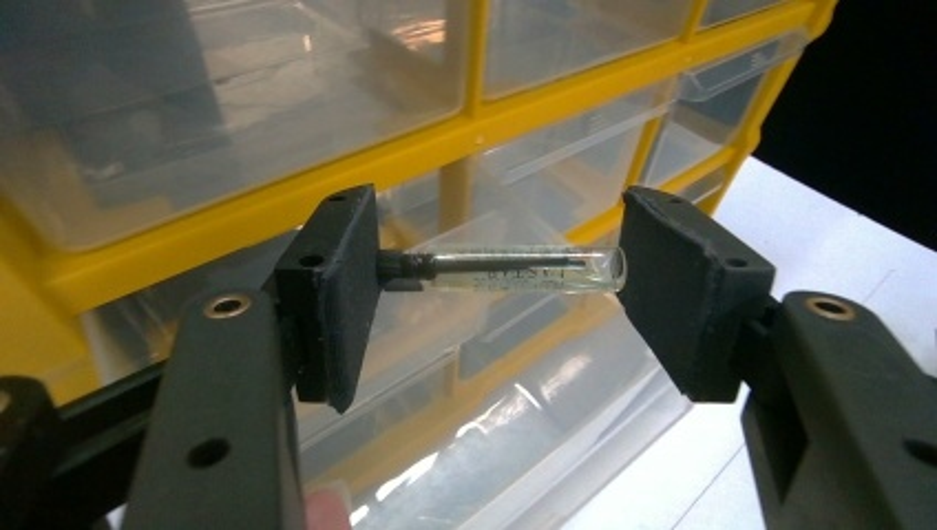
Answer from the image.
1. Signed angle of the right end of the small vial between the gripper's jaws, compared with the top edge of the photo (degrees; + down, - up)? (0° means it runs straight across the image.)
2
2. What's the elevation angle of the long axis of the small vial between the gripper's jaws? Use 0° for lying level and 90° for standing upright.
5 degrees.
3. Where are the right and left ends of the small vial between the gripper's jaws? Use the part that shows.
column 624, row 273 and column 381, row 265
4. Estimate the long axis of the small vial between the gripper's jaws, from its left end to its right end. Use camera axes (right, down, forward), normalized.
x=1.00, y=0.03, z=-0.05
